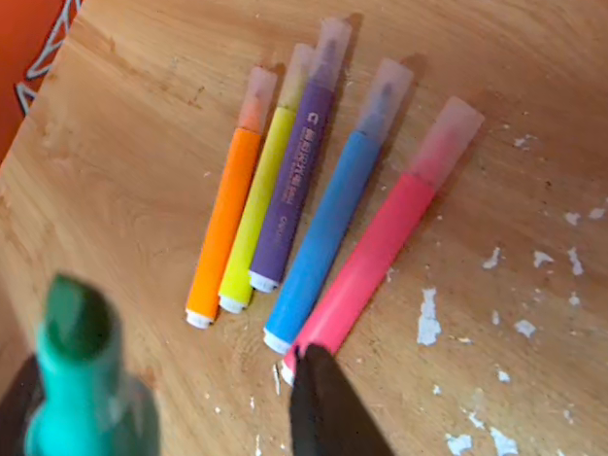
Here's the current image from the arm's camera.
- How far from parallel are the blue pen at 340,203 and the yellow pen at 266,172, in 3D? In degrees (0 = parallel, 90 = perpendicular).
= 12 deg
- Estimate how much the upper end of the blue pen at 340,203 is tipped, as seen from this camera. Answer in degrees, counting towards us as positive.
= 0
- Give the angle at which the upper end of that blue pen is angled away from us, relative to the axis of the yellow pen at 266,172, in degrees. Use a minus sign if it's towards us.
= -7
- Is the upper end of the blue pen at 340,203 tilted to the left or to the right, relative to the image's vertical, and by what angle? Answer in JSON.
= {"direction": "right", "degrees": 24}
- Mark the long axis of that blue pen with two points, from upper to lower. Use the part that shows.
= 401,64 and 274,350
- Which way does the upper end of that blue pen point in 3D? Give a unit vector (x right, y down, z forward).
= [0.46, -0.89, -0.05]
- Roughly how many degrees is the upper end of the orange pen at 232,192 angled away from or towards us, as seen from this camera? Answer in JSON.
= {"direction": "away", "degrees": 8}
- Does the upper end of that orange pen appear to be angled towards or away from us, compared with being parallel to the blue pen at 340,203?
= away
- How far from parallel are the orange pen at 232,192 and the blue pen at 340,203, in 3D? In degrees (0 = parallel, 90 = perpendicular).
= 15 deg
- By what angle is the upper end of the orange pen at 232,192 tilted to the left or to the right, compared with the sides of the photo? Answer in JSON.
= {"direction": "right", "degrees": 16}
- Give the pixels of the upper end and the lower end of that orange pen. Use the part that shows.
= 266,69 and 194,325
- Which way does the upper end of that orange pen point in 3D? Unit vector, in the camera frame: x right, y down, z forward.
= [0.28, -0.95, 0.12]
